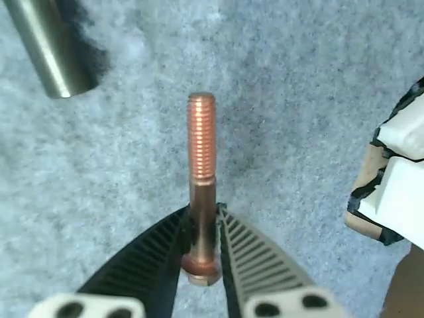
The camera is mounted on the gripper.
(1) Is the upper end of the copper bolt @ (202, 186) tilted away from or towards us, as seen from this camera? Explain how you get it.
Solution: Ends: upper (201, 93); lower (204, 285)
Axis, lower to upper (right, down, forward): [0.00, -0.95, -0.31]
Result: Towards
